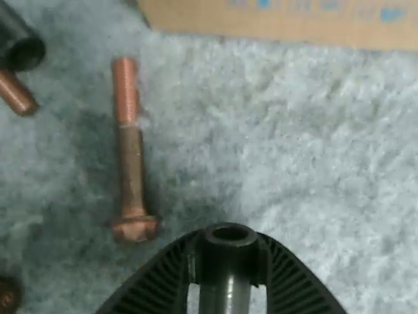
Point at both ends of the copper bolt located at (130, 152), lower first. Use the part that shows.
(137, 242) and (122, 57)
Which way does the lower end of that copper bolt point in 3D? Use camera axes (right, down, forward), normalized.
[0.10, 0.98, -0.19]
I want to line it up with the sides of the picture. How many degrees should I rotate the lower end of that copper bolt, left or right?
Turn it 5 degrees left
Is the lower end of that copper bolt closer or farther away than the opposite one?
Closer
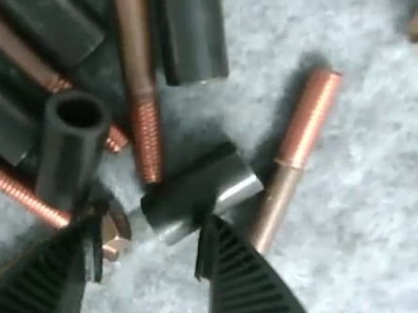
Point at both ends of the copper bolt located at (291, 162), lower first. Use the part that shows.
(256, 251) and (328, 70)
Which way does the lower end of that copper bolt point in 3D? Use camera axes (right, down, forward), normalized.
[-0.31, 0.92, 0.23]
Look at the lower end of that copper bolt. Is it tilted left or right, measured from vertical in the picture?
Left
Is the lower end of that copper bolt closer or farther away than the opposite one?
Farther away
